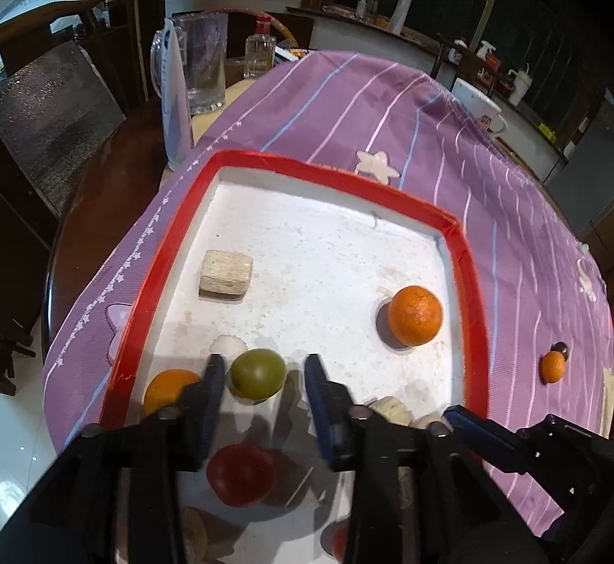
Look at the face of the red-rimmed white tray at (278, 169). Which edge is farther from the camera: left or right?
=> right
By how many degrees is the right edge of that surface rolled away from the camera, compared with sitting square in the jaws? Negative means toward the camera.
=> 3
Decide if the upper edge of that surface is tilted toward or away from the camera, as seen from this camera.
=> away
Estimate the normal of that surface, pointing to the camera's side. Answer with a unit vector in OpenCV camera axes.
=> x=0.21, y=-0.43, z=-0.88
